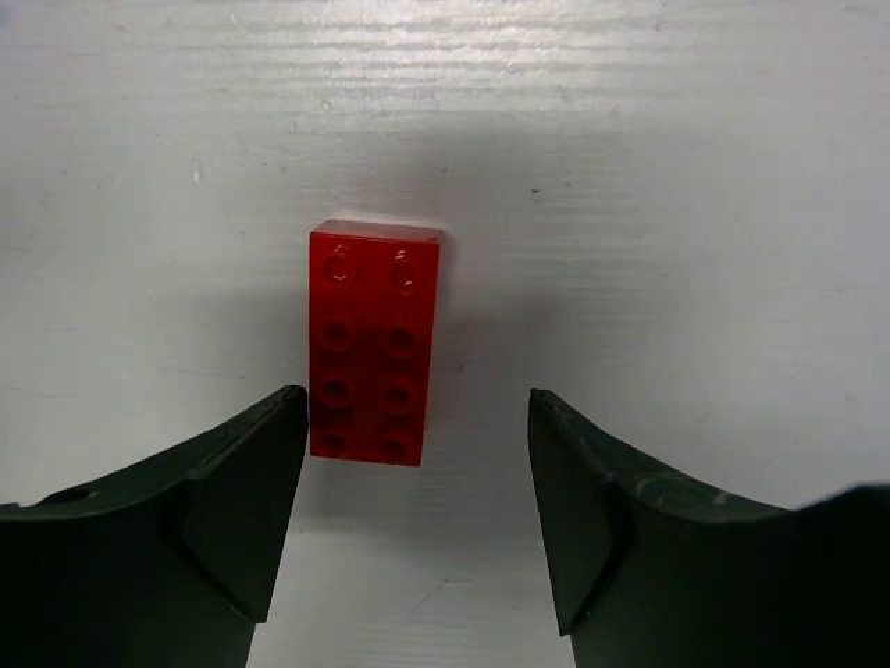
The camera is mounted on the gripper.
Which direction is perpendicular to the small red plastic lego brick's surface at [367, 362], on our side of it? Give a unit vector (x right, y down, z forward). x=-0.01, y=0.36, z=-0.93
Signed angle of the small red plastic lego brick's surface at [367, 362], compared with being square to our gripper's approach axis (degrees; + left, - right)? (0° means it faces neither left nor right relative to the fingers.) 1
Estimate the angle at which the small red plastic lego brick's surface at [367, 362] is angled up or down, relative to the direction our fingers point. 29 deg up
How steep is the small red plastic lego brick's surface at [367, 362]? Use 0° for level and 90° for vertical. 2 deg
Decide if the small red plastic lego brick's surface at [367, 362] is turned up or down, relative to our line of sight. Down
